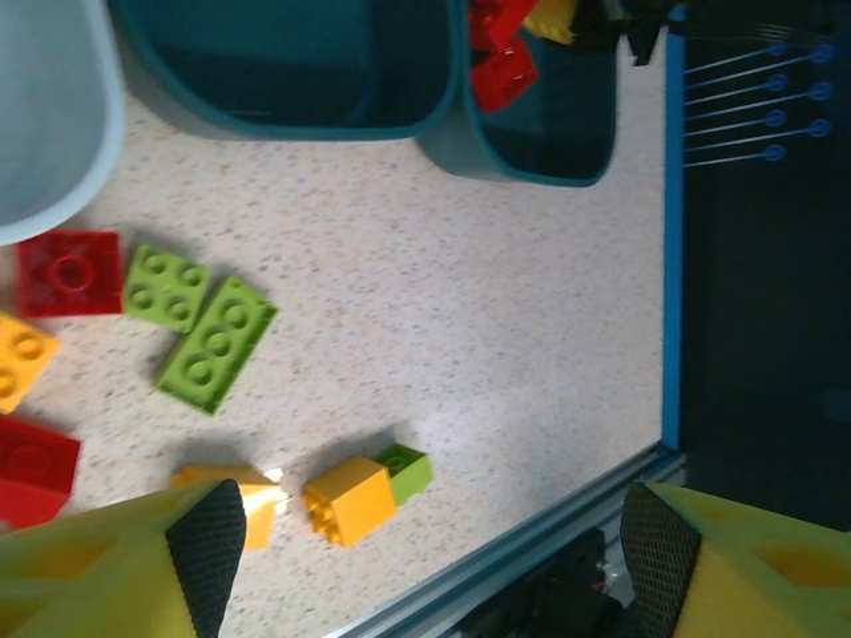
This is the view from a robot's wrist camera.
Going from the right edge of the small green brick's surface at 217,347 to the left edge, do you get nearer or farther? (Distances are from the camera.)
nearer
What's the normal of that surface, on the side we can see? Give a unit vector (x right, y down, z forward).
(0.65, 0.05, -0.76)
